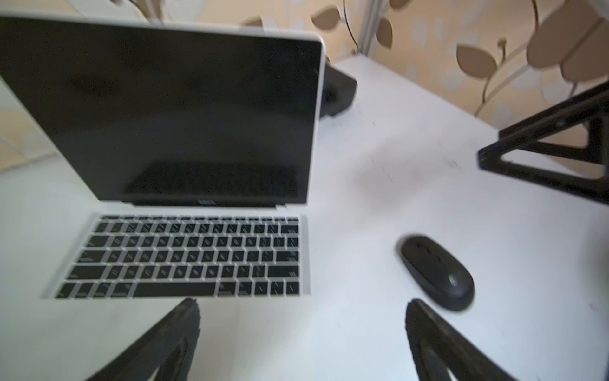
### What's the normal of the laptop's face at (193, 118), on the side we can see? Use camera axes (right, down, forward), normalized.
x=0.05, y=0.72, z=-0.69

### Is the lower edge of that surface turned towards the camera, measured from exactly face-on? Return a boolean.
False

